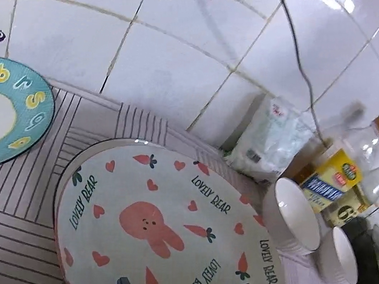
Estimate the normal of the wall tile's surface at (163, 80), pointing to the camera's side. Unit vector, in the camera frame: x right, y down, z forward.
x=0.10, y=0.63, z=-0.77
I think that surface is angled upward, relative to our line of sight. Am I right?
nope
